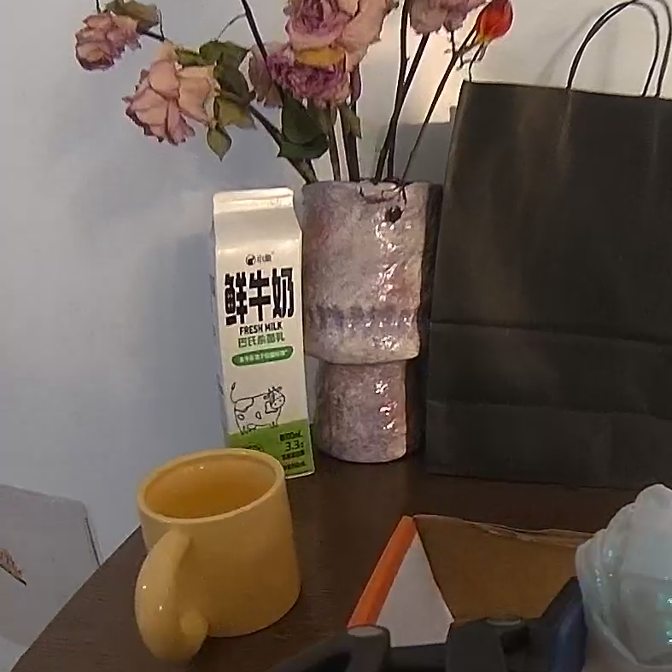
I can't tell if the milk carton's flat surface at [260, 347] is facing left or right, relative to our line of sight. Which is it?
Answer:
Right.
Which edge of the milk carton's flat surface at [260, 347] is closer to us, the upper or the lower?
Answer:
Upper.
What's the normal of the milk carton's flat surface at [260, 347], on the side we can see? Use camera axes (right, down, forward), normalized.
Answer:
(0.29, 0.18, -0.94)
